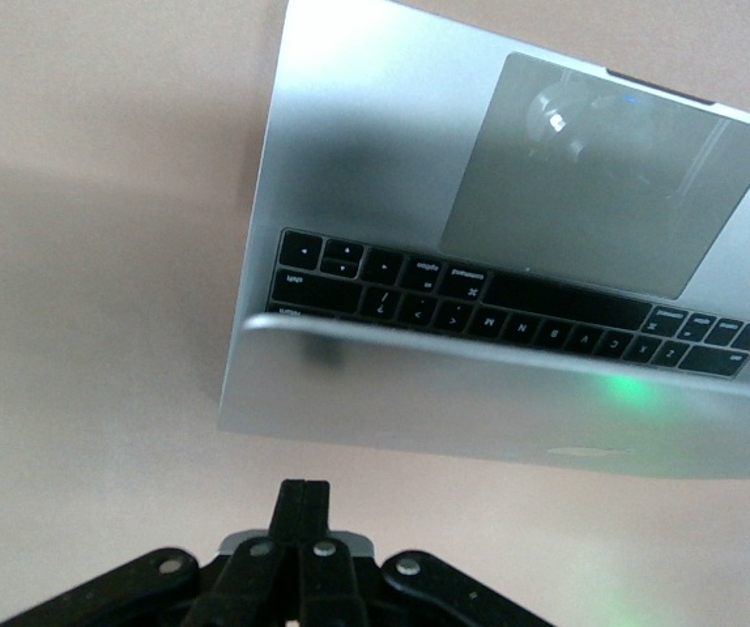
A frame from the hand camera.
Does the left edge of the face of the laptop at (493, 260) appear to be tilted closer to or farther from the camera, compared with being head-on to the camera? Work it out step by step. Normal (right, down, forward): x=0.17, y=0.50, z=-0.85
Result: Closer to the camera
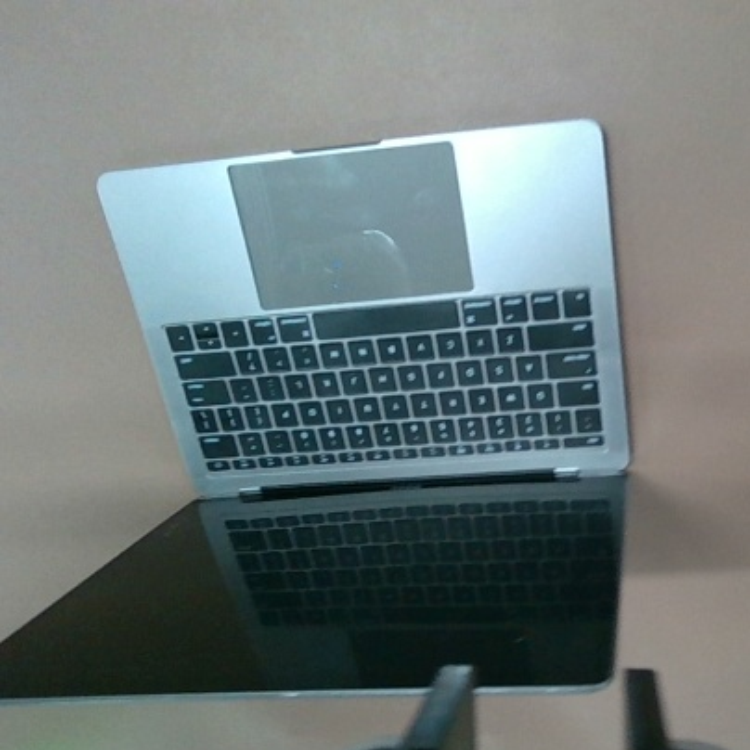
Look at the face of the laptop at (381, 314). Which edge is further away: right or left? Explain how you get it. Normal (right, down, forward): x=-0.35, y=0.27, z=-0.90
Result: The left edge
